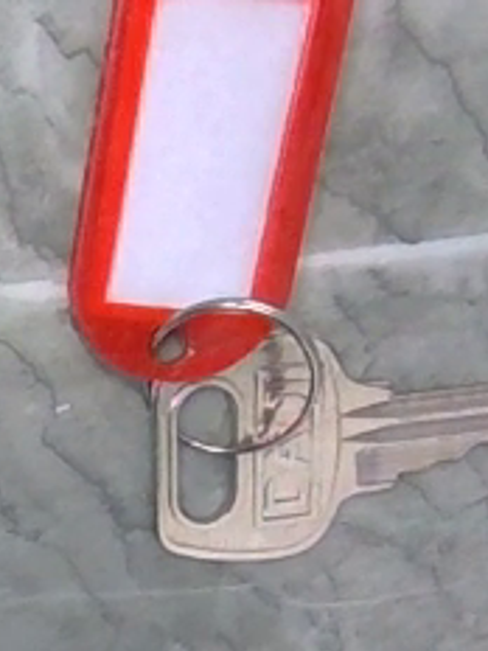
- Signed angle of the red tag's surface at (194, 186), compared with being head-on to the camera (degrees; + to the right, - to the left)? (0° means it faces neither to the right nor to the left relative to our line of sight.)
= 12
